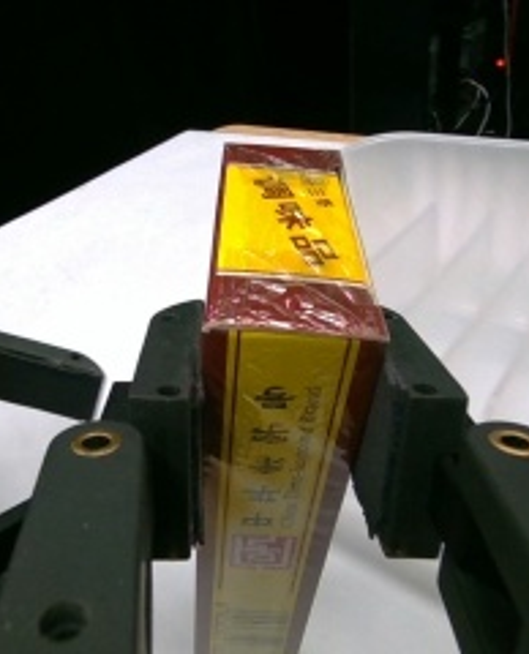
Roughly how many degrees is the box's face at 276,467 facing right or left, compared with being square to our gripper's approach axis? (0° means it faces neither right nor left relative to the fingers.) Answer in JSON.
{"direction": "left", "degrees": 1}
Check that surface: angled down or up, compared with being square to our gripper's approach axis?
Down.
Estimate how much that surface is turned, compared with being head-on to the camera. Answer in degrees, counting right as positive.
5
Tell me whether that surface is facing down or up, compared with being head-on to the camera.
Down.
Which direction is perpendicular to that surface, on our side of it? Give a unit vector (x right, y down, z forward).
[0.05, 0.53, -0.85]
